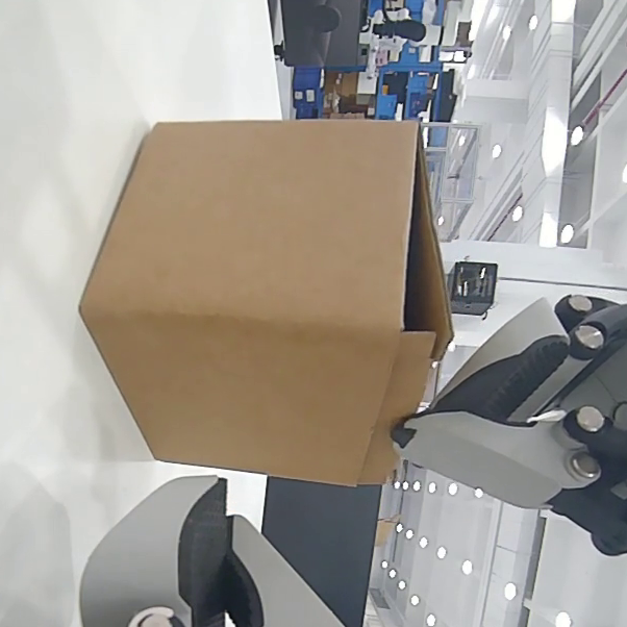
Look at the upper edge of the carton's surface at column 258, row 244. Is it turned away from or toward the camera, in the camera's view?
away
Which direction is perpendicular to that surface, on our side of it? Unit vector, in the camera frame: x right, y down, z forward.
x=0.05, y=-0.69, z=-0.73
